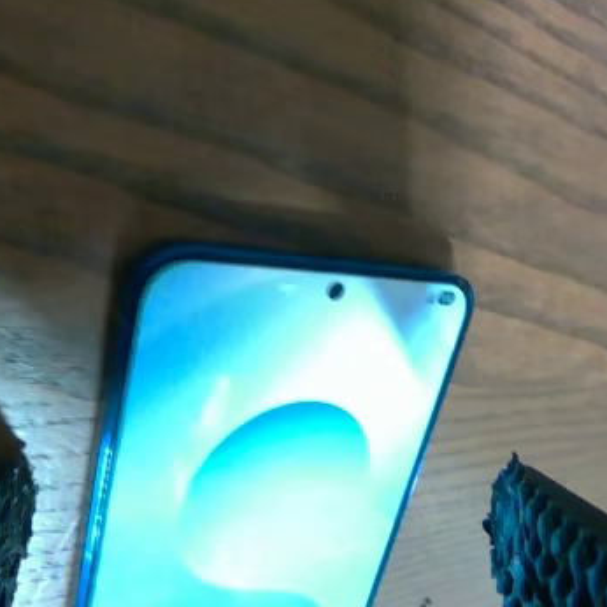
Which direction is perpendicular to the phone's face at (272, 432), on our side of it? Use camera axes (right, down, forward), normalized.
(0.50, 0.36, -0.79)
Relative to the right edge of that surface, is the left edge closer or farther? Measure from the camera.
closer
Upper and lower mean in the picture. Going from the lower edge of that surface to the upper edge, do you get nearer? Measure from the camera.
yep
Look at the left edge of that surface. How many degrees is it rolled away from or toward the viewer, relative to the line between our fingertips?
27° toward
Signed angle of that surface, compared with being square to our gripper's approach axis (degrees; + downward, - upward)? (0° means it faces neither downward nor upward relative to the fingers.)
-4
